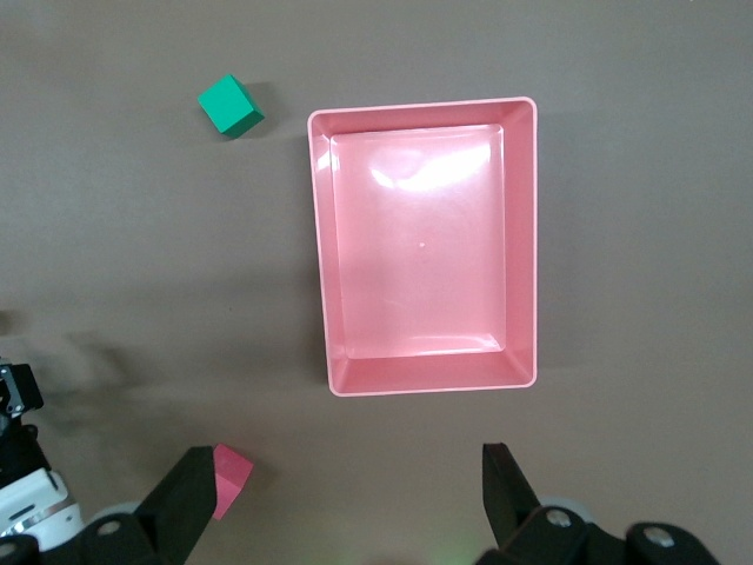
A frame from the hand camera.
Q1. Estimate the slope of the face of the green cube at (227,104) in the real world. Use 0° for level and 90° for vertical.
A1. 1 degree

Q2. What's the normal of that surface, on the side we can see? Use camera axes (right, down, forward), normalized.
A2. (-0.04, 0.18, -0.98)

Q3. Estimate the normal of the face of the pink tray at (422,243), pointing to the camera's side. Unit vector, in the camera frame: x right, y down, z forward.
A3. (-0.04, 0.19, -0.98)

